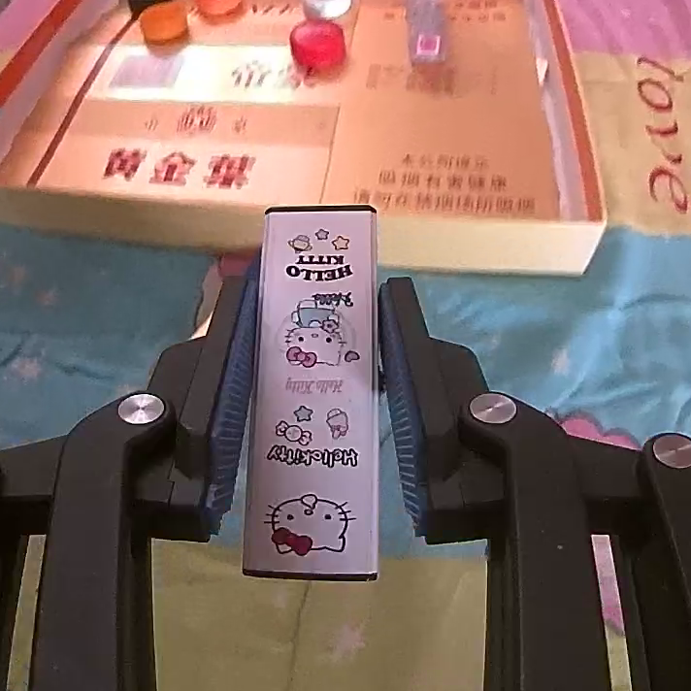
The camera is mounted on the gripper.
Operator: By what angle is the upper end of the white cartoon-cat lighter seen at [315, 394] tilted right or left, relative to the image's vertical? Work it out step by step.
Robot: Ends: upper [322, 205]; lower [308, 580]
Result: 2° right
